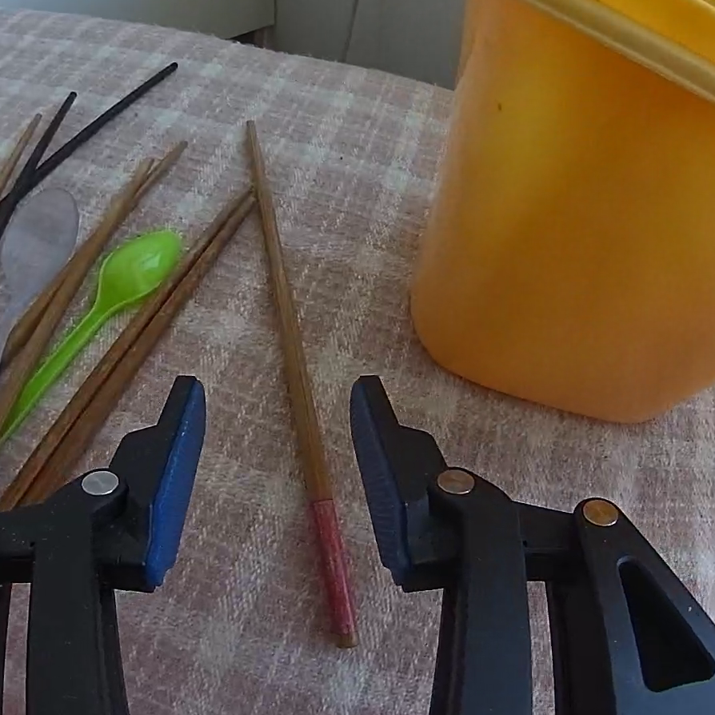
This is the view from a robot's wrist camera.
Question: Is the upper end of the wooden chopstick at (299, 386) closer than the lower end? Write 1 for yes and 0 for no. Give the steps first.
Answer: Ends: upper (250, 120); lower (349, 647)
Axis, lower to upper (right, down, forward): (-0.23, -0.90, 0.37)
Result: 0

